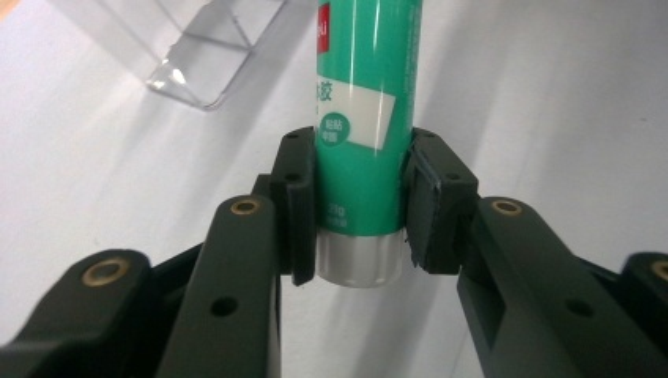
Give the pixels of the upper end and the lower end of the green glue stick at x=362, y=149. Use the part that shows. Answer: x=372, y=0 and x=354, y=286
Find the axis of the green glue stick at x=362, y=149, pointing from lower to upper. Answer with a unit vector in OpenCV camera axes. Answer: x=0.05, y=-0.98, z=-0.18
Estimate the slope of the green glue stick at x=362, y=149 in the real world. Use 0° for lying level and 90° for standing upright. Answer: 31 deg
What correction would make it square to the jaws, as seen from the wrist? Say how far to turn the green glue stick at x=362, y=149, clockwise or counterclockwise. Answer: Turn it 3 deg counterclockwise
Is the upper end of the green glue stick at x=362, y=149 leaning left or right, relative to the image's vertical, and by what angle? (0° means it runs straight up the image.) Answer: 4 deg right
